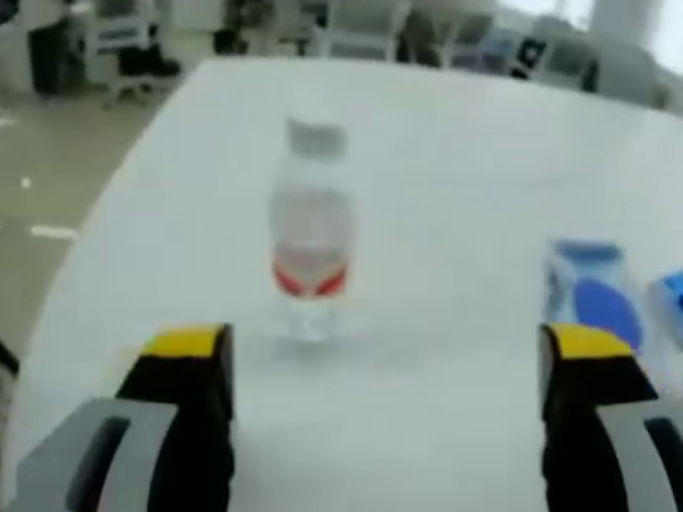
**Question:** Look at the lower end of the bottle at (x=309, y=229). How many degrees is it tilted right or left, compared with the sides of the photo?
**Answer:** 0 deg

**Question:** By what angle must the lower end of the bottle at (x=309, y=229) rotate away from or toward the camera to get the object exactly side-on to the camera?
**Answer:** turn it toward the camera by 34 deg

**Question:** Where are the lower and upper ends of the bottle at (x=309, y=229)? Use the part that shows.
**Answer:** (x=312, y=341) and (x=312, y=116)

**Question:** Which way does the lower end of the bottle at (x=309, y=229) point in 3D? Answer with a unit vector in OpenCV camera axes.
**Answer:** [-0.04, 0.83, 0.56]

